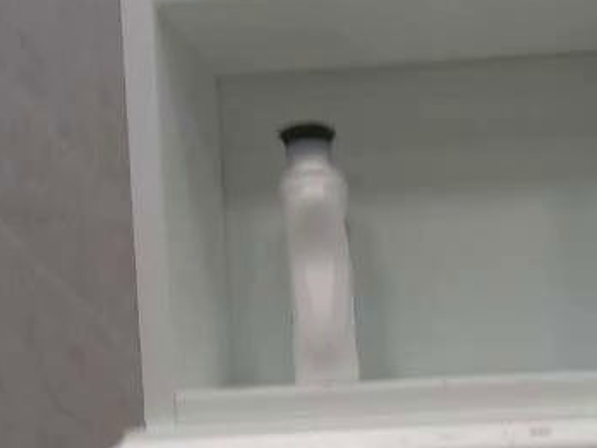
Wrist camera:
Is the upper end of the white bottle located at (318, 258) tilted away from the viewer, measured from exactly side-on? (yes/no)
Yes
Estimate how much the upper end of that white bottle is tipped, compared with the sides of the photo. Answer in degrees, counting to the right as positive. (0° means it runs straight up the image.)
-4
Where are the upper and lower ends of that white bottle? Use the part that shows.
(308, 124) and (328, 383)
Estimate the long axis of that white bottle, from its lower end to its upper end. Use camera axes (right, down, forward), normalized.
(-0.05, -0.94, 0.35)
